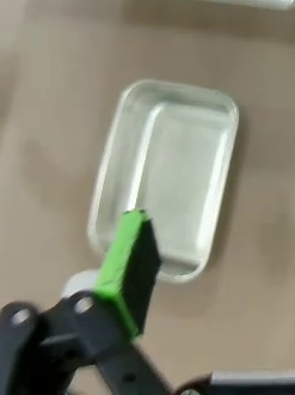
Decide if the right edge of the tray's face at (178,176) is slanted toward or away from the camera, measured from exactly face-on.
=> toward
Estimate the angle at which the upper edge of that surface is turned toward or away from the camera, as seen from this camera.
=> away by 6°
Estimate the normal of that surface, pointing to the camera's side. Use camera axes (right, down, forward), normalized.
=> x=-0.42, y=-0.05, z=-0.91
